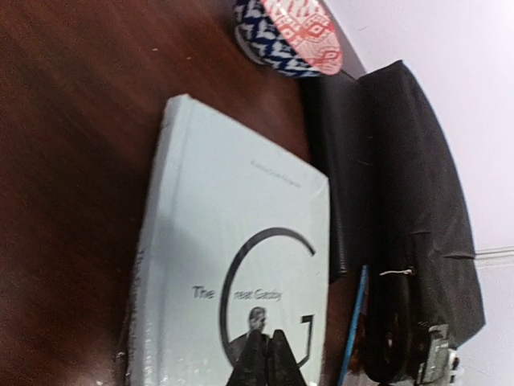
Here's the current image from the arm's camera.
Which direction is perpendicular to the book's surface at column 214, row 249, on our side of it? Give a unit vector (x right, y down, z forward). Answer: x=0.70, y=-0.16, z=-0.69
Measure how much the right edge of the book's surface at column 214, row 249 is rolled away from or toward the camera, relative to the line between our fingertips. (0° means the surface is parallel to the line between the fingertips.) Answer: Away by 47 deg
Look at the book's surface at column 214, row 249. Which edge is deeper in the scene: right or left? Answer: Right
